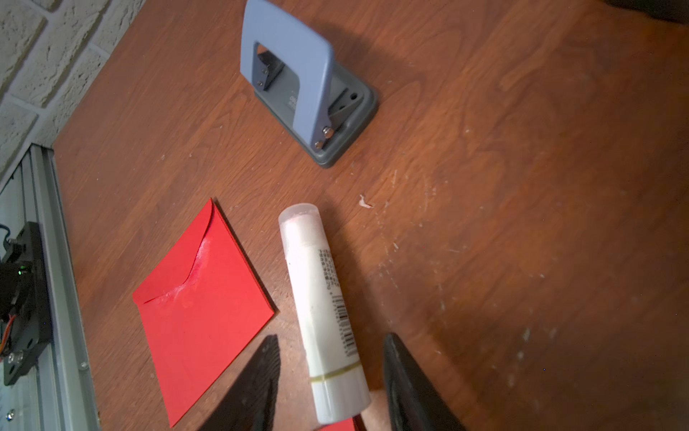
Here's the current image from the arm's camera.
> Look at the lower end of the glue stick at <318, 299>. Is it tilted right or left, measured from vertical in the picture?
Right.
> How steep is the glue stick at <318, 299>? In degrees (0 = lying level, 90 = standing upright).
3 degrees.
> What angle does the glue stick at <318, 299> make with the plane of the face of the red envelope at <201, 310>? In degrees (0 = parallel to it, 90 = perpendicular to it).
1 degree.
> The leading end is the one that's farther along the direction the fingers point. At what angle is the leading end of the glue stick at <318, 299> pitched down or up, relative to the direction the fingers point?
Up by 43 degrees.
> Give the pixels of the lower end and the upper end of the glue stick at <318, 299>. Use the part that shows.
<346, 418> and <296, 204>
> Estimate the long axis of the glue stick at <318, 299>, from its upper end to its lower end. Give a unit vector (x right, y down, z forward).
(0.29, 0.90, -0.32)
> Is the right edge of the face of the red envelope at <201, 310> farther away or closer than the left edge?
Closer.
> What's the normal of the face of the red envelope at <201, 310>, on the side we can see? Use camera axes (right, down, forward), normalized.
(-0.37, -0.21, -0.90)
